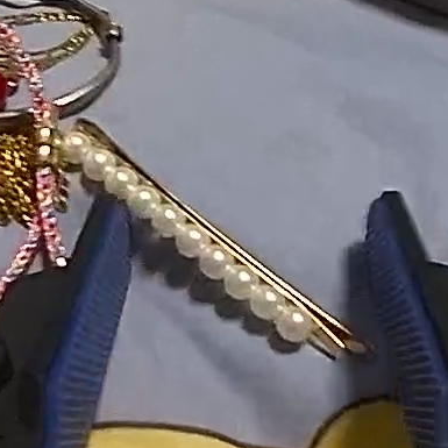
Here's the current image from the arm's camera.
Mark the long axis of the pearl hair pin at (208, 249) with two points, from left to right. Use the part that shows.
(64, 129) and (357, 361)
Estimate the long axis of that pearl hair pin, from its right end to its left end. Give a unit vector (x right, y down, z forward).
x=-0.78, y=-0.61, z=0.15
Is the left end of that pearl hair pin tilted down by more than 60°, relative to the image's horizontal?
no
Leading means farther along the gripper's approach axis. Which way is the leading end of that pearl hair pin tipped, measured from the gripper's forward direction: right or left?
left
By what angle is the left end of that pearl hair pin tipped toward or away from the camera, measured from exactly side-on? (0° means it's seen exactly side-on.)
9° away
